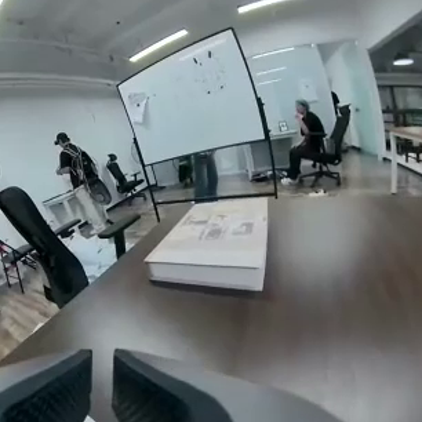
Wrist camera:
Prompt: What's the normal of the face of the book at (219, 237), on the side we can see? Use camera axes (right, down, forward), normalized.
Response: x=-0.16, y=-0.93, z=-0.33

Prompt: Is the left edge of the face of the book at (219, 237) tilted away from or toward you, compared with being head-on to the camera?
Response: Away.

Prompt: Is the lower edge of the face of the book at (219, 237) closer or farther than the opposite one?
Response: Closer.

